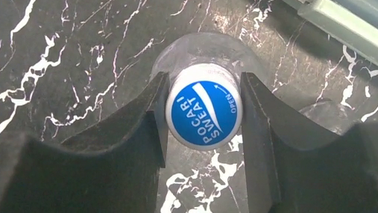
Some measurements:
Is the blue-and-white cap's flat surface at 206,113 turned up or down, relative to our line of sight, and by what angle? 16° down.
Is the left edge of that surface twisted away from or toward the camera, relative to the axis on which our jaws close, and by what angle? 2° away.
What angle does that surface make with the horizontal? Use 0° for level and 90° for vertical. 4°.
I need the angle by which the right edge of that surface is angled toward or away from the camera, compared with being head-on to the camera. 2° toward.
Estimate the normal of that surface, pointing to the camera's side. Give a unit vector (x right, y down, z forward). (-0.09, 0.26, -0.96)
